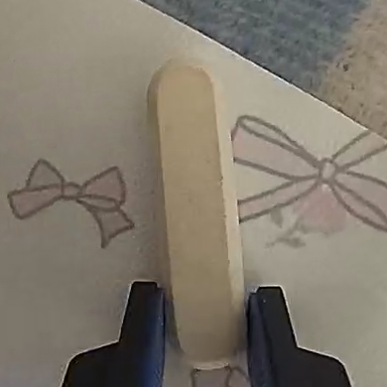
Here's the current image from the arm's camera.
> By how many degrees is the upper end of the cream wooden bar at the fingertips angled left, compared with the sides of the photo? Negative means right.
5
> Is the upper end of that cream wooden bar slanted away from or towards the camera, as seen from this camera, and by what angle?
4 degrees away.
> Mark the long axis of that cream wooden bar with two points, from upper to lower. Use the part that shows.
[184, 58] and [213, 369]
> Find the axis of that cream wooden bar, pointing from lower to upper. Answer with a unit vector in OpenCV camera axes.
(-0.09, -0.99, 0.11)
